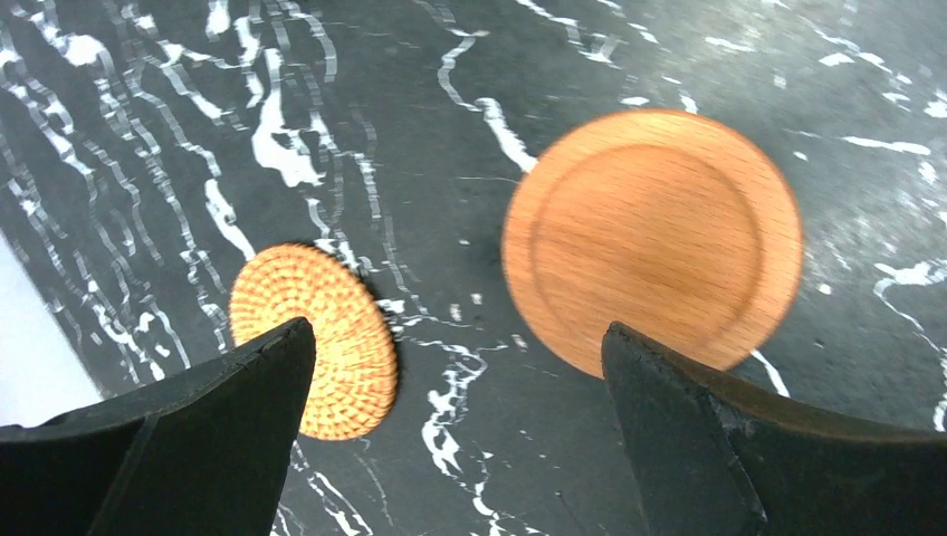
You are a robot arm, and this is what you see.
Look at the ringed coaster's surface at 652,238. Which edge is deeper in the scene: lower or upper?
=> The lower edge.
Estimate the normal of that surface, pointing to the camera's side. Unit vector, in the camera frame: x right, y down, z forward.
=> (-0.40, 0.27, -0.88)
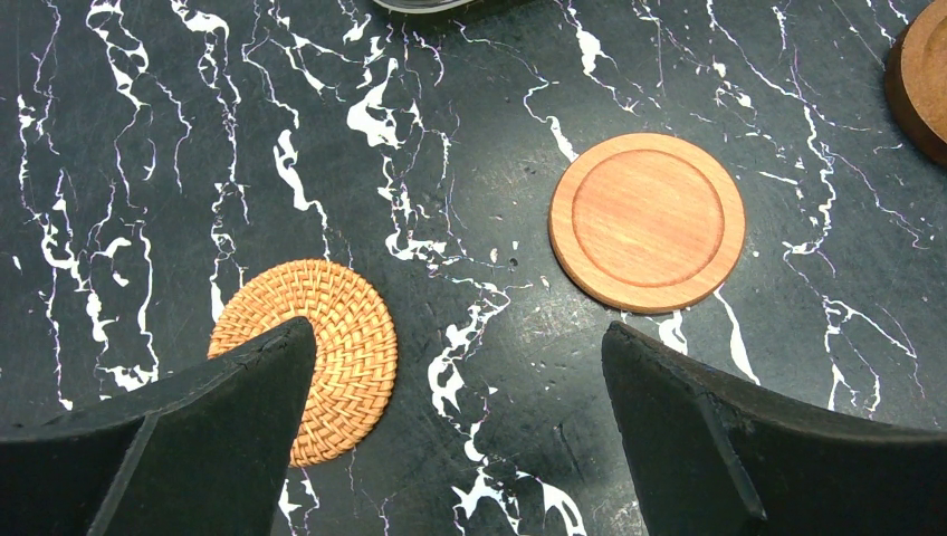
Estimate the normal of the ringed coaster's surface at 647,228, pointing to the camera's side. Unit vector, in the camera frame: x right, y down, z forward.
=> (-0.10, -0.27, -0.96)
